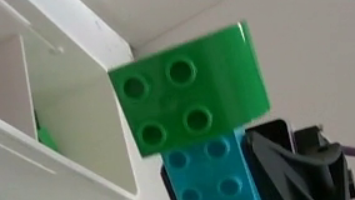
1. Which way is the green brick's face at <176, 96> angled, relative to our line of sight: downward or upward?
downward
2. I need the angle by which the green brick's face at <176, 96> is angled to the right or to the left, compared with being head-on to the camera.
to the left by 5 deg
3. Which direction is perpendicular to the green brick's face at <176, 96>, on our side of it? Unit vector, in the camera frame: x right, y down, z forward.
x=-0.08, y=0.16, z=-0.98
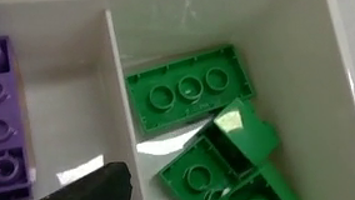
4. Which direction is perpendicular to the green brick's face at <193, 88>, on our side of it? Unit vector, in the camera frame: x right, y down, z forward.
x=0.18, y=-0.24, z=-0.95
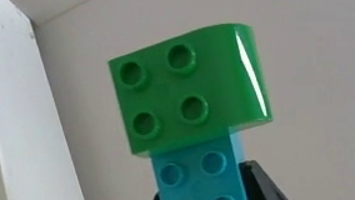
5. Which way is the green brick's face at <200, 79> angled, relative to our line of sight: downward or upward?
upward
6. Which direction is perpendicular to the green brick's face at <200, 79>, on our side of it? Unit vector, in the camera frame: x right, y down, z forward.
x=-0.12, y=-0.16, z=-0.98
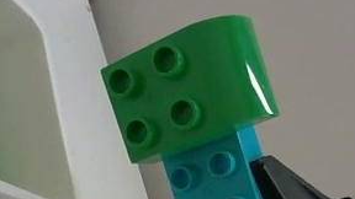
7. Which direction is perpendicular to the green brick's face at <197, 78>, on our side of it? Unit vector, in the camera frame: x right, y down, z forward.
x=-0.29, y=-0.08, z=-0.95
